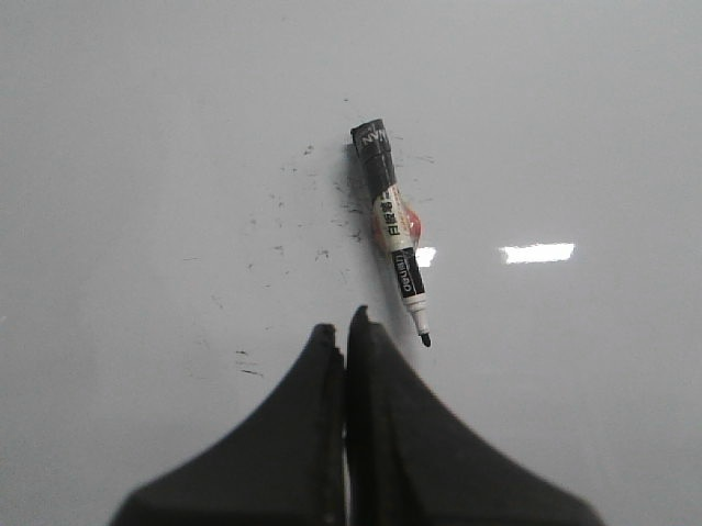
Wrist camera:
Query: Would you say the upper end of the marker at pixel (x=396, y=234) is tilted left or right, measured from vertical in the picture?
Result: left
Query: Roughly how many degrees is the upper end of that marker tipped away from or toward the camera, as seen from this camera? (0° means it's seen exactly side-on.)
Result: 0°
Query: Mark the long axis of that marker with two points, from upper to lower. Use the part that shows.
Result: (x=365, y=122) and (x=428, y=346)
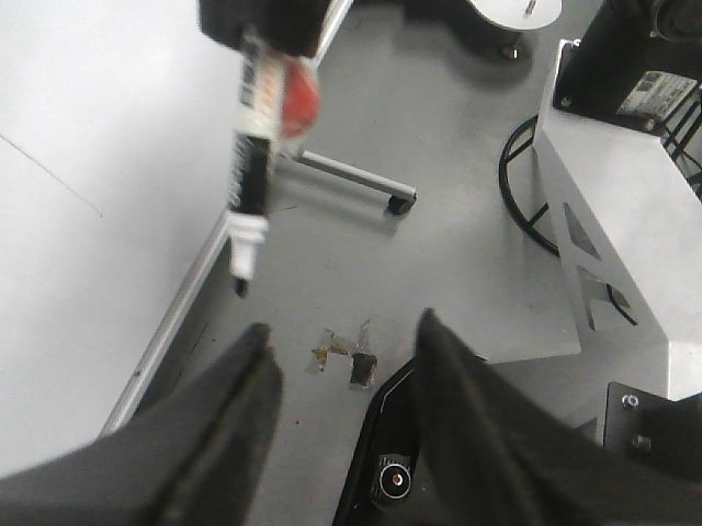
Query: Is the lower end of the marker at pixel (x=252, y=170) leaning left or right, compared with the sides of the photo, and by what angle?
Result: left by 6°
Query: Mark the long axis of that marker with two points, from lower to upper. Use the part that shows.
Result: (x=238, y=296) and (x=267, y=36)
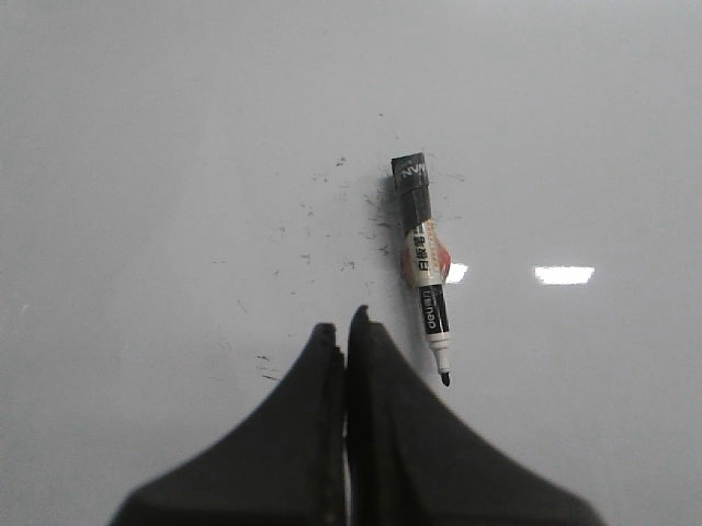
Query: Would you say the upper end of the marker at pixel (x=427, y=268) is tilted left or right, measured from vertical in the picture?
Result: left
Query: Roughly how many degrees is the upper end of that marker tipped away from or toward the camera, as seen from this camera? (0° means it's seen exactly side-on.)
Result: toward the camera by 2°
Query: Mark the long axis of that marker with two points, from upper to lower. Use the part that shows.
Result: (x=408, y=155) and (x=446, y=385)
